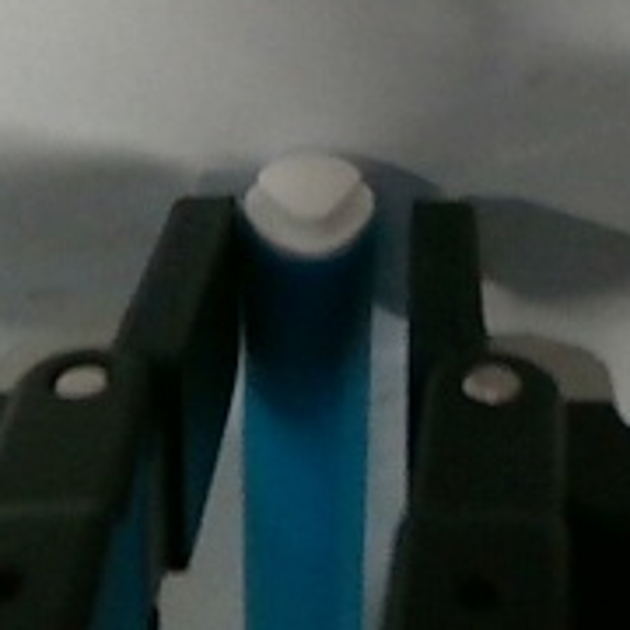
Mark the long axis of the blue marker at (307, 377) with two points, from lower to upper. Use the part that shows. (296, 628) and (317, 155)
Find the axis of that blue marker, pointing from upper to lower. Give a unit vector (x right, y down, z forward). [-0.03, 0.83, 0.56]
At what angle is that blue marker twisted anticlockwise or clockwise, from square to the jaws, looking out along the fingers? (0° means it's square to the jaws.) clockwise by 4 degrees
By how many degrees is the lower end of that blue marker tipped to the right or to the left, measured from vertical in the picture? left by 3 degrees
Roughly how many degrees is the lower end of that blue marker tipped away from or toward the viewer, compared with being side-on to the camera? away by 37 degrees
